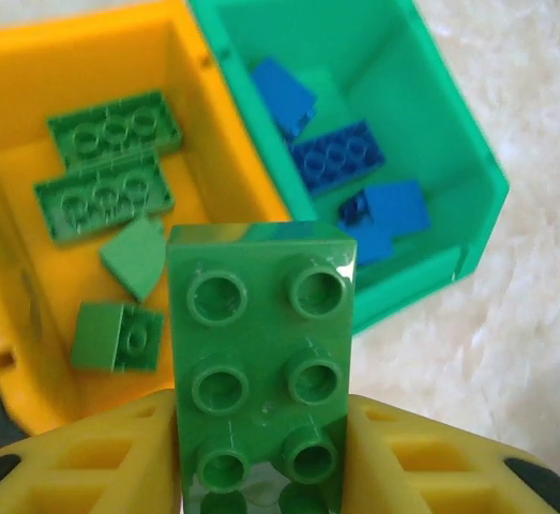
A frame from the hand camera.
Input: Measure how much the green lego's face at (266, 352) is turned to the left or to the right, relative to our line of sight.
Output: to the right by 7°
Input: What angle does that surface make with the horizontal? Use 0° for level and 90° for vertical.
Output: 26°
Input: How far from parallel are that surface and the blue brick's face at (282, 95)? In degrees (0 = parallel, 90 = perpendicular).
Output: 26°
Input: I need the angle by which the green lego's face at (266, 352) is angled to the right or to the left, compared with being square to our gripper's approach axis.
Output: to the right by 6°
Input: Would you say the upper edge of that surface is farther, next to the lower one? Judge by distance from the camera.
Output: no
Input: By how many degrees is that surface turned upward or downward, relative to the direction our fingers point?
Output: upward by 13°
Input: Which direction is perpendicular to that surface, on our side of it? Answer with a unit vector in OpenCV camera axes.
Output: (0.14, 0.22, -0.97)
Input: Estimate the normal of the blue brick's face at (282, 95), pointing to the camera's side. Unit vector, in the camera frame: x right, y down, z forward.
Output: (0.34, -0.18, -0.92)
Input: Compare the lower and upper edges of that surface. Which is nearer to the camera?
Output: the lower edge
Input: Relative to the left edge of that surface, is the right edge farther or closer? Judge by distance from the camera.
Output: farther
